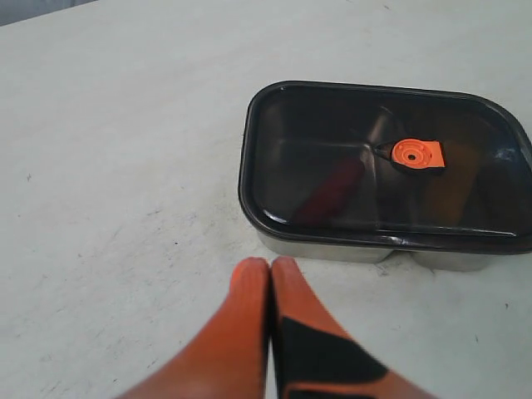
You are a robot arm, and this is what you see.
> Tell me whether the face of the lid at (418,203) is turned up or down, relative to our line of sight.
Up.
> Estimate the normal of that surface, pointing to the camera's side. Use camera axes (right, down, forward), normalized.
[-0.02, -0.56, -0.83]
